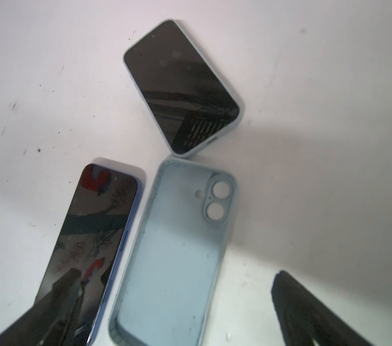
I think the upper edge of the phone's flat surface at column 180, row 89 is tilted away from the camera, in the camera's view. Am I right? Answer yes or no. yes
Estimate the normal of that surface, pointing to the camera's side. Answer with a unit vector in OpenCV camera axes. x=-0.19, y=-0.25, z=-0.95
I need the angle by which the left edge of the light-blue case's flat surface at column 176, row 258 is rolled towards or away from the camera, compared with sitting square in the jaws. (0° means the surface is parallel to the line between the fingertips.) 17 deg away
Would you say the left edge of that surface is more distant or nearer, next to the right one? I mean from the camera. more distant
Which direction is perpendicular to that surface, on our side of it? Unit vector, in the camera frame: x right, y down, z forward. x=-0.20, y=-0.24, z=-0.95
